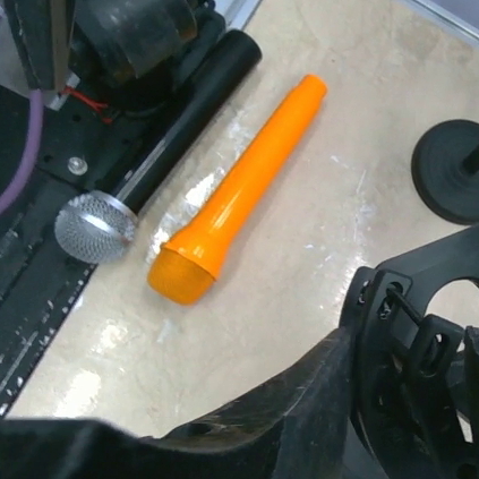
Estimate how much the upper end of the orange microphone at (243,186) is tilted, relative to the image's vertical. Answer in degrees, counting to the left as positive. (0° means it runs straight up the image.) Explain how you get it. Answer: Ends: upper (320,79); lower (166,296)
Result: -35
